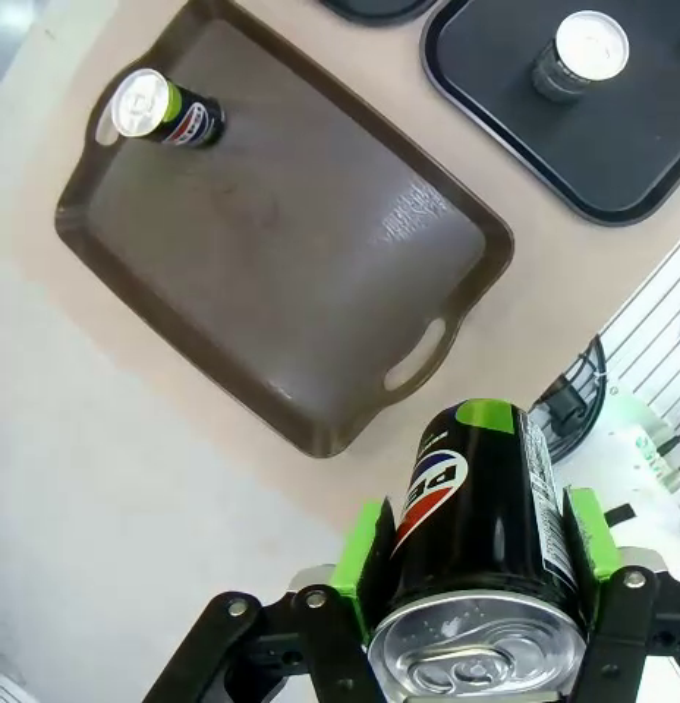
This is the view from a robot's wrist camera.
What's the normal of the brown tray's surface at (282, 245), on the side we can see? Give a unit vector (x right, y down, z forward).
x=-0.18, y=0.30, z=-0.94
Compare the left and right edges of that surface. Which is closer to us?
Right
